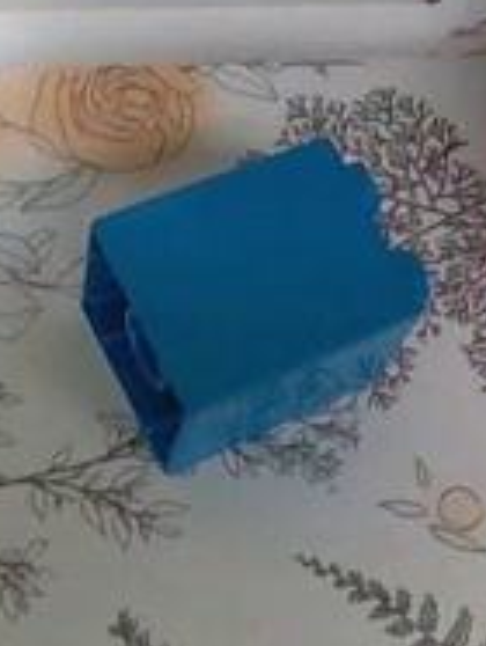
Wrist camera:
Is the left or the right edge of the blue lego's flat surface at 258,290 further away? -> right
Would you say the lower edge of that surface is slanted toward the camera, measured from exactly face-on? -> yep
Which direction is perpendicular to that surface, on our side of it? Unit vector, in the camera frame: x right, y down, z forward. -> (0.14, -0.36, -0.92)
